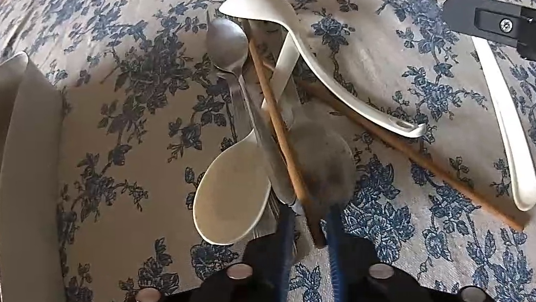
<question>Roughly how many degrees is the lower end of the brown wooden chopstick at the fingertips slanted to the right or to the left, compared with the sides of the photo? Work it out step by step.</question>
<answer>Ends: lower x=322, y=247; upper x=250, y=39
Result: 19 degrees to the right</answer>
